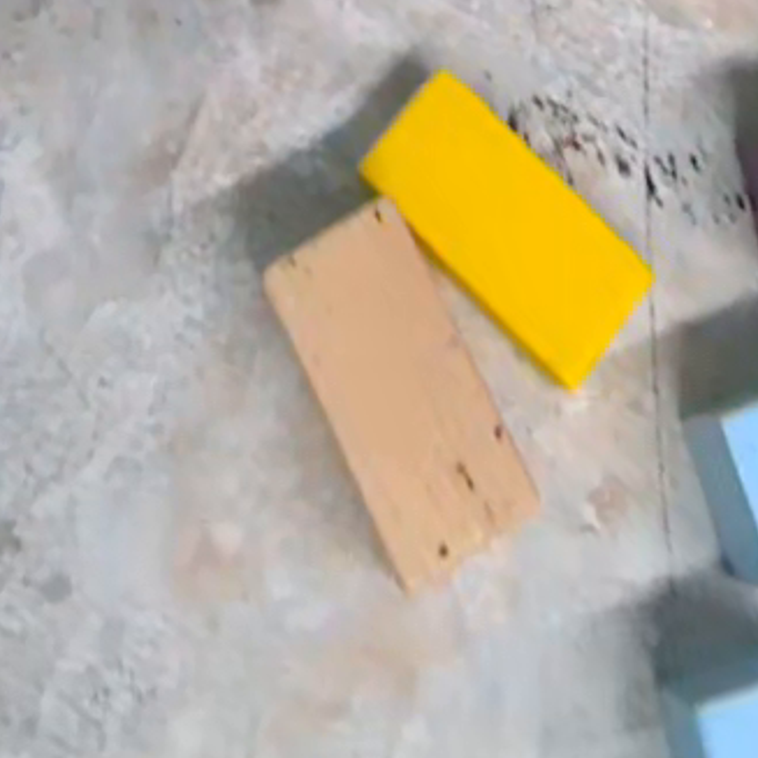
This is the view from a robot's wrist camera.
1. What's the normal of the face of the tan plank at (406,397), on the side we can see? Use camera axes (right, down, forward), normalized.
[0.05, -0.03, -1.00]
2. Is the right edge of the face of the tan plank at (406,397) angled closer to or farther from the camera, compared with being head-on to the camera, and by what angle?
4° farther
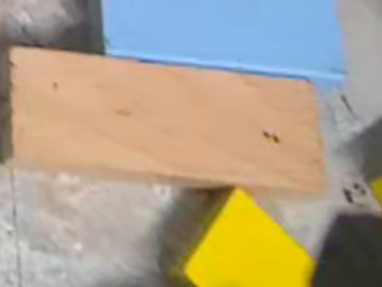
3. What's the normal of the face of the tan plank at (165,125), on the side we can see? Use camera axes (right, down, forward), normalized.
[0.33, -0.16, -0.93]
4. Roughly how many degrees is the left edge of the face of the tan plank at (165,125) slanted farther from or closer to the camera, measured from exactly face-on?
18° closer
